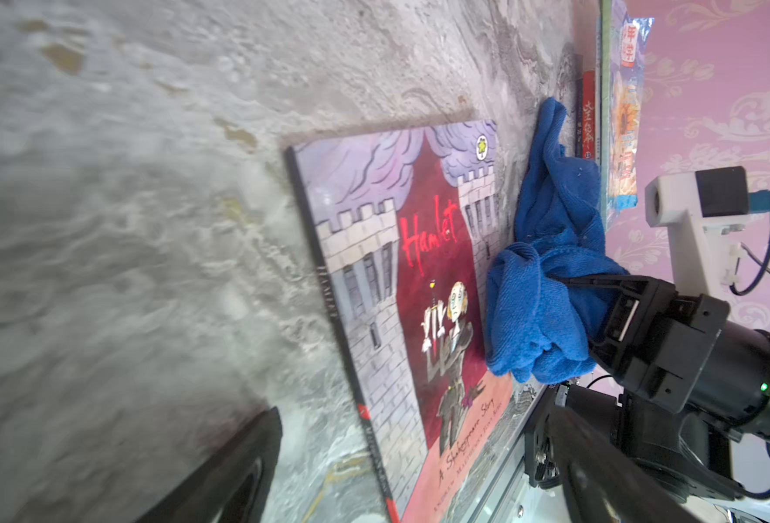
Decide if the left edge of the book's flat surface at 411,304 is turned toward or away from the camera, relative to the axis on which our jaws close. toward the camera
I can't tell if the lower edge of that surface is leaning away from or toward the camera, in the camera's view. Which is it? away from the camera
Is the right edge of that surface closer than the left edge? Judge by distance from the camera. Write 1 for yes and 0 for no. 0
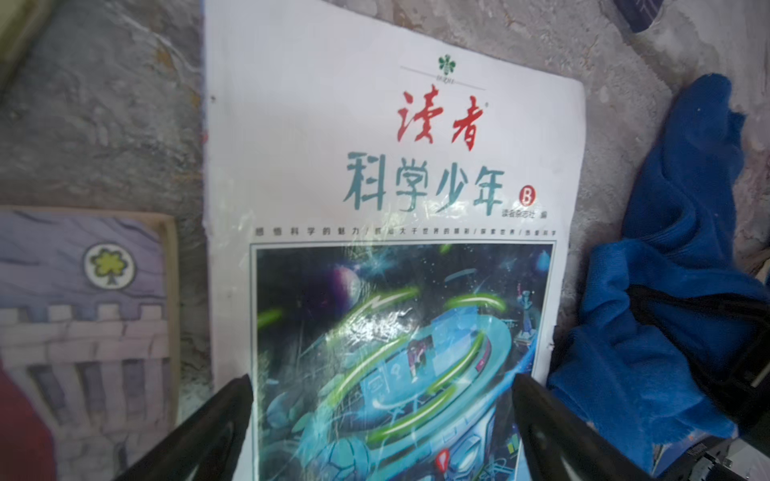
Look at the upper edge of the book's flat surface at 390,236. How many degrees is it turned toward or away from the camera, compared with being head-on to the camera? toward the camera by 10 deg
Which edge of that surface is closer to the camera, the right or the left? the left edge
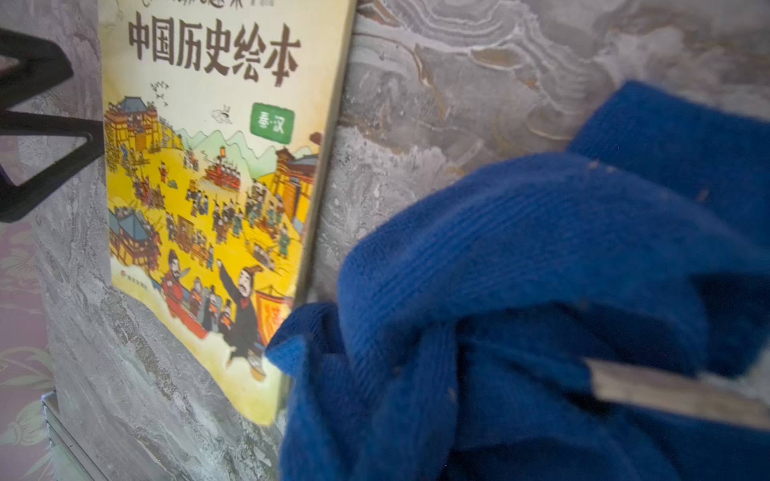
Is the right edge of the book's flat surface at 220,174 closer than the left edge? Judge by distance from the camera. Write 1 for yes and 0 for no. 1
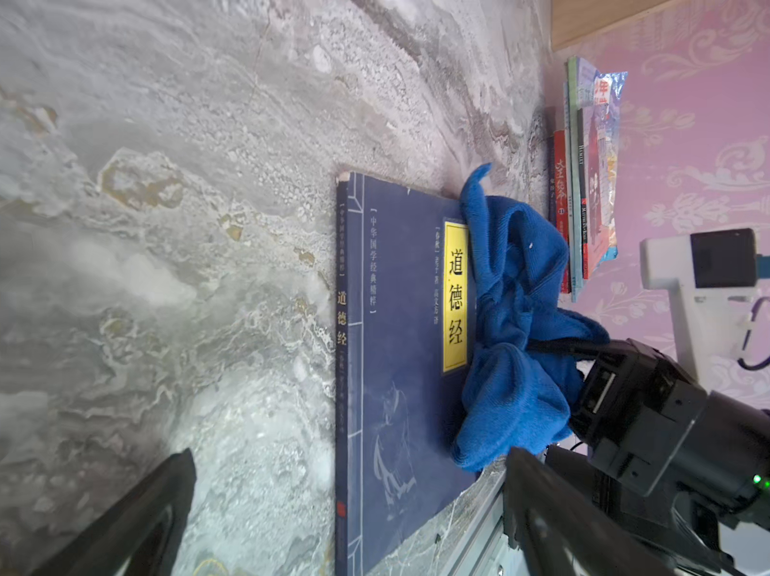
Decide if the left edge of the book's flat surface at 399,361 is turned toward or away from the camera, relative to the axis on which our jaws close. toward the camera
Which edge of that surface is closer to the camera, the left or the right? the left edge
